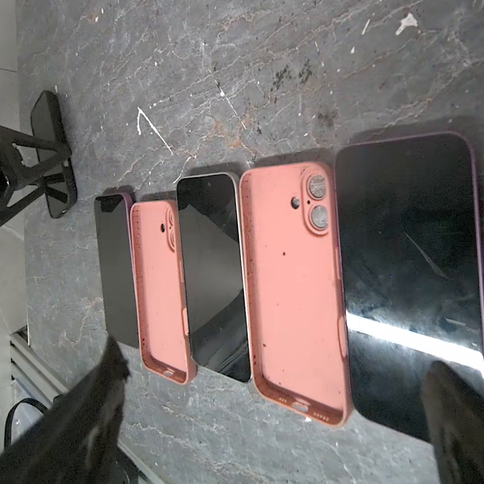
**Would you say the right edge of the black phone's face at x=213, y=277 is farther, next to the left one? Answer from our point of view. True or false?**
False.

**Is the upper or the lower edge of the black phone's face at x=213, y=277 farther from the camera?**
Lower.

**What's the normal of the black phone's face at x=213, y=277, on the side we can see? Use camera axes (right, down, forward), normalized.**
(-0.69, 0.20, -0.70)

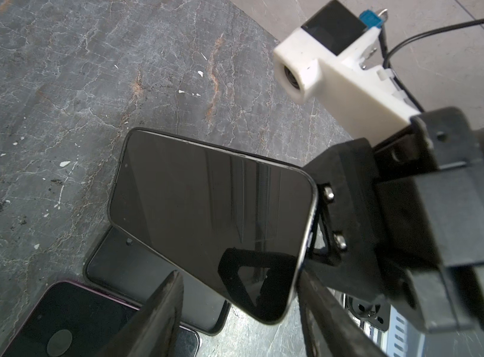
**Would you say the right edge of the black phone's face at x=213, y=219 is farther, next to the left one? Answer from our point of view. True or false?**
False.

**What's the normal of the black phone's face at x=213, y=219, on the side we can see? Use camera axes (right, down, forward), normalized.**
(-0.40, -0.08, -0.91)

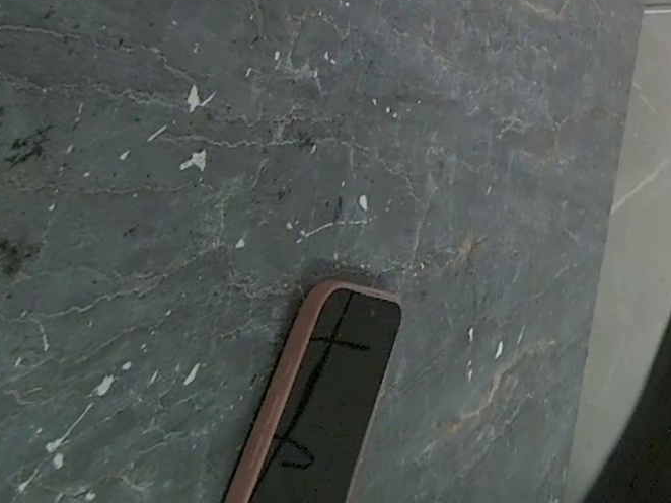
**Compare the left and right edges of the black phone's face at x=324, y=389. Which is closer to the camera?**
Left.

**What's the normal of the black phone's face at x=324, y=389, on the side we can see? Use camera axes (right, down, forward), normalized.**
(0.77, 0.14, -0.63)

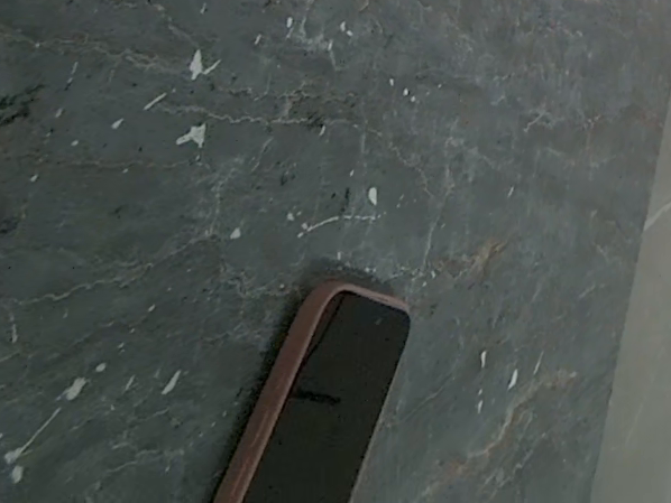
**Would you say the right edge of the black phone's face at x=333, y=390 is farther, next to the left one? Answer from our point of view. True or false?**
True.

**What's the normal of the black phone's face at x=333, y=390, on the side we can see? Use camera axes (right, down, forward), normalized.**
(0.79, 0.14, -0.59)

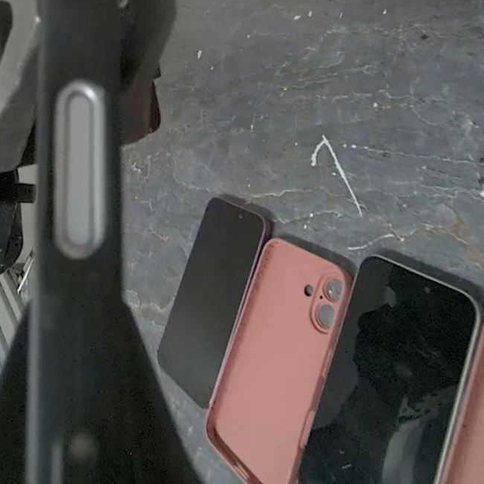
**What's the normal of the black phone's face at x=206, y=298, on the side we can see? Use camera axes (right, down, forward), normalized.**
(-0.63, -0.23, -0.74)

